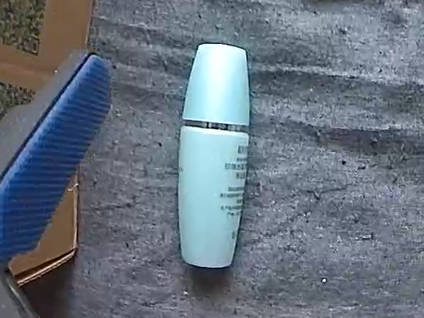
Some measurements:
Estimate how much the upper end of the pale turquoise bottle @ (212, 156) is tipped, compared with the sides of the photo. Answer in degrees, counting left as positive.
-5

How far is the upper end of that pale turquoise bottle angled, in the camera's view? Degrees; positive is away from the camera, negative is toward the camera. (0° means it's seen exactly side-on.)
-3

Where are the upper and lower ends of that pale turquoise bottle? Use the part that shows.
(224, 44) and (203, 267)

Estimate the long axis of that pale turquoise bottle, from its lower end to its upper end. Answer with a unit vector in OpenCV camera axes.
[0.11, -0.99, -0.06]

